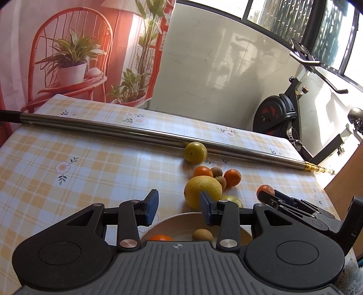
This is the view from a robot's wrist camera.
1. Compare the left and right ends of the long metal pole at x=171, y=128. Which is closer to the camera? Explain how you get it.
Ends: right x=319, y=163; left x=21, y=107
Axis, left to right (right, down, forward): (0.97, 0.17, 0.19)
Result: left
